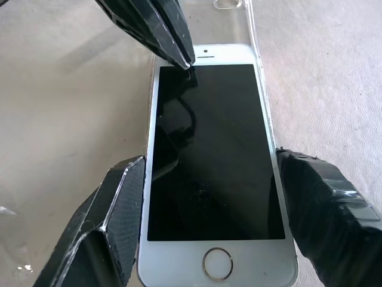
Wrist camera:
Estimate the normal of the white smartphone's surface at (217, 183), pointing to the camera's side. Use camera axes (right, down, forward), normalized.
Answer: x=-0.04, y=-0.48, z=-0.88
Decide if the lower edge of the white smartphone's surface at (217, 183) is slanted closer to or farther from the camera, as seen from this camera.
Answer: Closer
